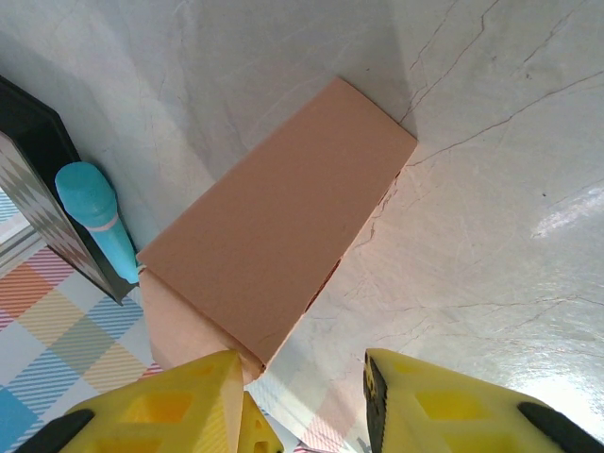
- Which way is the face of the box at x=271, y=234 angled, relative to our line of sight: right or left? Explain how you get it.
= Normal (right, down, forward): x=0.25, y=-0.45, z=-0.86
Result: right
